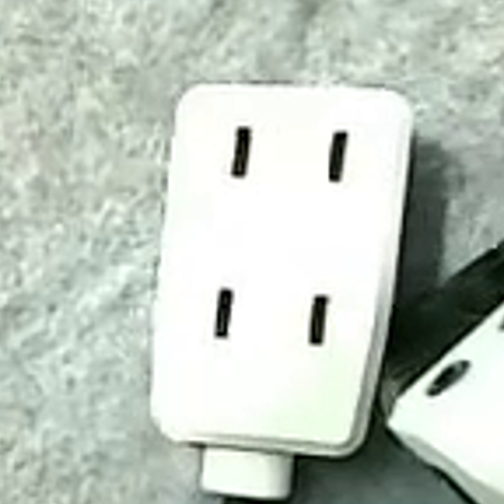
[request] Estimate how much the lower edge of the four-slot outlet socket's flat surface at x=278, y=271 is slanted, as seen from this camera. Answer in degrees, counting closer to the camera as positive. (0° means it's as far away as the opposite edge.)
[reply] 6
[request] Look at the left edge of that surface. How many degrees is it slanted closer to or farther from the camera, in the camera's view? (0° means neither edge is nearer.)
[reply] closer to the camera by 3 deg
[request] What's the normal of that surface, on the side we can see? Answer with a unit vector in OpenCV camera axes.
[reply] (0.04, -0.11, -0.99)
